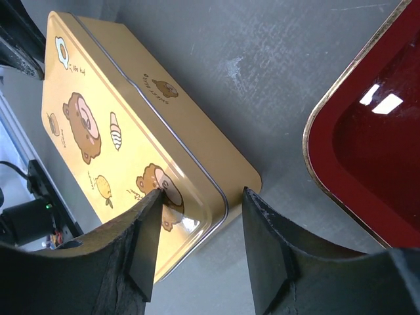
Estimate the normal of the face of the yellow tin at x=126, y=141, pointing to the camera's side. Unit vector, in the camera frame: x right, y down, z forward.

[-0.63, 0.25, -0.73]

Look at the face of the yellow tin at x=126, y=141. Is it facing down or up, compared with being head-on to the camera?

Down

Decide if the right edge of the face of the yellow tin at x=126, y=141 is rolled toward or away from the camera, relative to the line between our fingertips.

Toward the camera

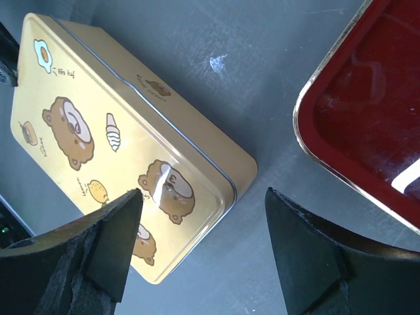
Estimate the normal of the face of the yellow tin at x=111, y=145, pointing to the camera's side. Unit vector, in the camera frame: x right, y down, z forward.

[-0.46, 0.28, -0.84]

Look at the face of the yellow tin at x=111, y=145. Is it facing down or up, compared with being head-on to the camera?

Down

